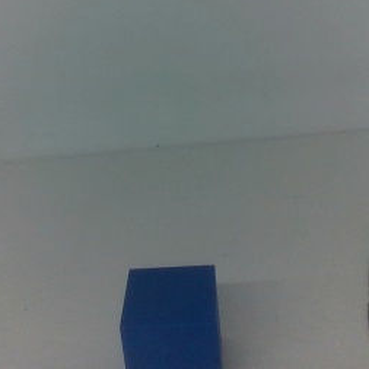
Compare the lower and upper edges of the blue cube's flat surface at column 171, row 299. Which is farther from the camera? Upper
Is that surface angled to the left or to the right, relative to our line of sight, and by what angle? Left by 10 deg
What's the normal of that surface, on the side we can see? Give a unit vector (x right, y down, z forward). [-0.10, -0.86, -0.50]
